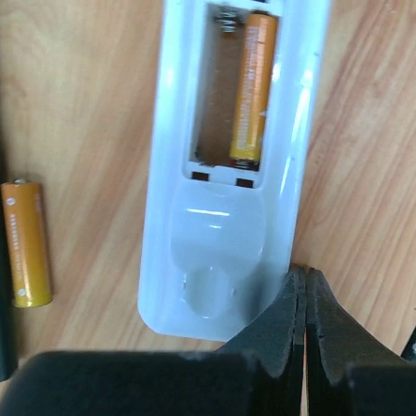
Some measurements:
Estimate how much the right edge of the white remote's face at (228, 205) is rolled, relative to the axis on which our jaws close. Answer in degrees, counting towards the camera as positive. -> -4
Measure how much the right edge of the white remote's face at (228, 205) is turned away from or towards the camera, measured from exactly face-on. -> towards by 7 deg
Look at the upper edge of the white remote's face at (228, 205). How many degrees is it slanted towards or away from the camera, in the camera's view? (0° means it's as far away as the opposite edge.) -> towards by 10 deg
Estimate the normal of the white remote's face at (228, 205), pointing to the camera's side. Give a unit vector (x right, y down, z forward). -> [-0.16, 0.18, -0.97]
